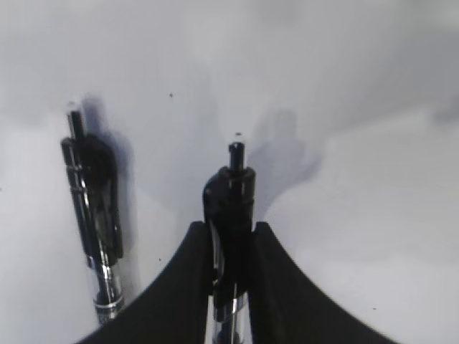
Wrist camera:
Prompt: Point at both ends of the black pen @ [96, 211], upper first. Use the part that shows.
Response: [80, 106] and [112, 321]

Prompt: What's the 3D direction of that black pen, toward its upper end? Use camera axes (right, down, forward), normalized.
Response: [0.03, -0.89, -0.45]

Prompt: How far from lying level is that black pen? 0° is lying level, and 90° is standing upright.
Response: 0°

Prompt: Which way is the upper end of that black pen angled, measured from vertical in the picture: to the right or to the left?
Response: to the left

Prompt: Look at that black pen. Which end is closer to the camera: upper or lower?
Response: the upper end

